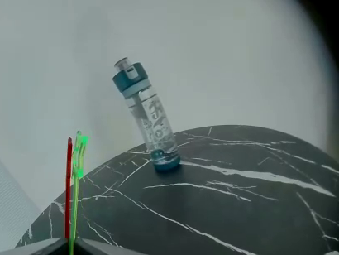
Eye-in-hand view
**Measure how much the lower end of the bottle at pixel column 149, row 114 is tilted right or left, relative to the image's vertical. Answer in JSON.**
{"direction": "right", "degrees": 24}

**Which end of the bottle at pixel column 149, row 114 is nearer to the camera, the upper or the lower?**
upper

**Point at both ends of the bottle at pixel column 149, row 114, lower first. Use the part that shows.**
column 169, row 170 and column 120, row 60

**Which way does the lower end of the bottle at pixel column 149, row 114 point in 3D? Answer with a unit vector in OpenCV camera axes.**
(0.32, 0.91, 0.28)

